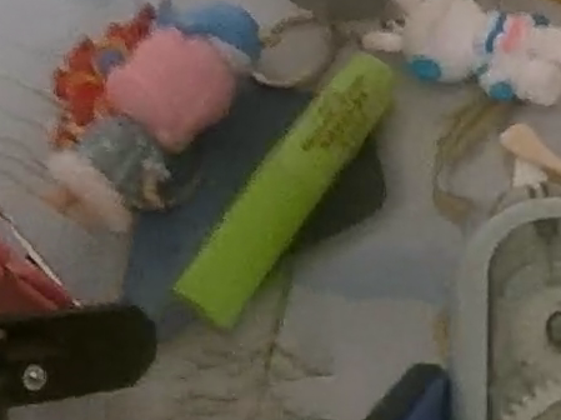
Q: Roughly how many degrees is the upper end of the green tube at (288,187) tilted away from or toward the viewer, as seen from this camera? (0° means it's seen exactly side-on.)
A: 21° away from the viewer.
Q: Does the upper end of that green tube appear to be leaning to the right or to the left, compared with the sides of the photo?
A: To the right.
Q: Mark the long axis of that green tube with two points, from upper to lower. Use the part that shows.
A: (382,62) and (199,314)
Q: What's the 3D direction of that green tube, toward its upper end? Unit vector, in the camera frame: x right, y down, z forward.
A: [0.56, -0.76, 0.32]
